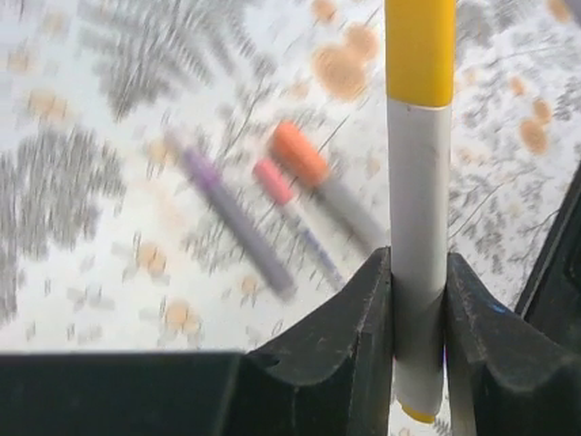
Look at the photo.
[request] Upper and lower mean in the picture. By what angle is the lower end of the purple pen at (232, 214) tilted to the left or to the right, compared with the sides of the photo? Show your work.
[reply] Ends: lower (289, 293); upper (172, 131)
Result: 36° right
